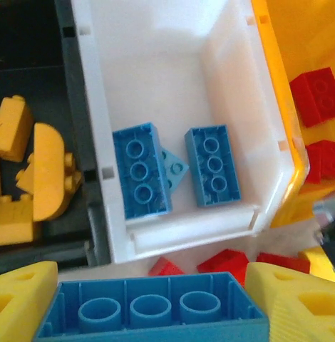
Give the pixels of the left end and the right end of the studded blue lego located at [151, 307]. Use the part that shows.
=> [37, 311] and [265, 301]
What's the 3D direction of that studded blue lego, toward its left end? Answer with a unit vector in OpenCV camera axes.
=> x=-1.00, y=0.06, z=-0.03
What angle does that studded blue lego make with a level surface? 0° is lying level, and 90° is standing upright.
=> 12 degrees
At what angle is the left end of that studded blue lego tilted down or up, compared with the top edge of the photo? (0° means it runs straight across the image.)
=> down by 2 degrees
